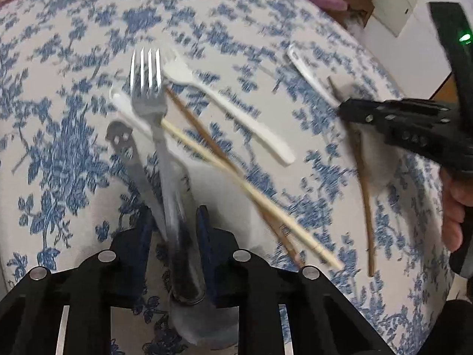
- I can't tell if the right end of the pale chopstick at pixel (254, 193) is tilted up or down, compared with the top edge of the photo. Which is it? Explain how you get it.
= Ends: right (342, 269); left (162, 120)
Result: Down.
